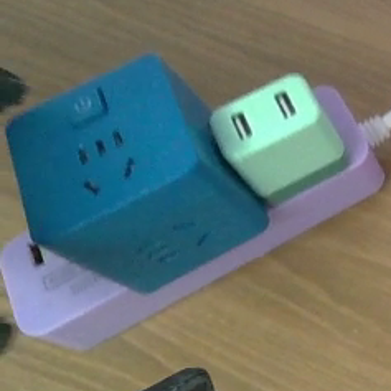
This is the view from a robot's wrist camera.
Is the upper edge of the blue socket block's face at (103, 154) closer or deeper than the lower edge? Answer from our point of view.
deeper

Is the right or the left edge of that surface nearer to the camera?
right

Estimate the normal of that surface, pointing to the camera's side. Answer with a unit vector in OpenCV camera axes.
x=-0.46, y=-0.41, z=-0.79

